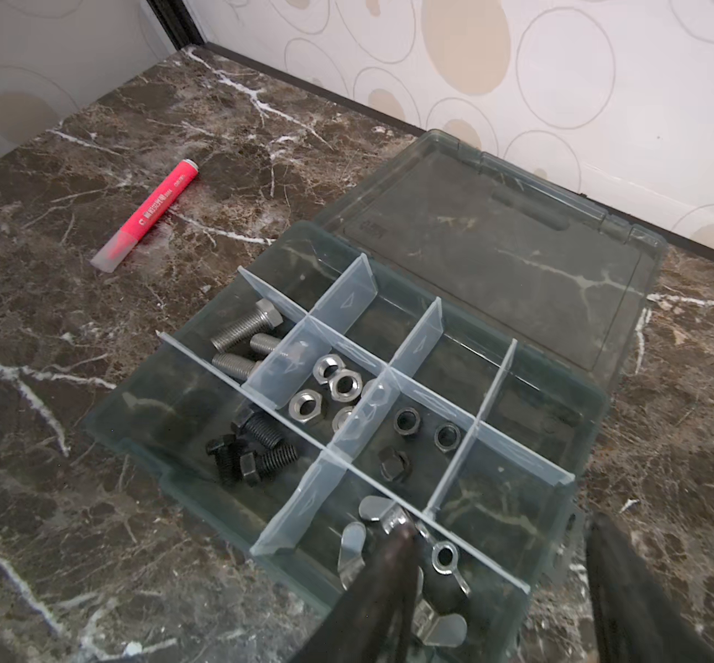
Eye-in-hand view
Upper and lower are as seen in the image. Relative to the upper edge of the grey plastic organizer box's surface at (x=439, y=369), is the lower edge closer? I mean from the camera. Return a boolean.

true

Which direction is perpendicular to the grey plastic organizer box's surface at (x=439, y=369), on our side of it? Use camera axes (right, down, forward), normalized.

(-0.24, -0.48, -0.85)

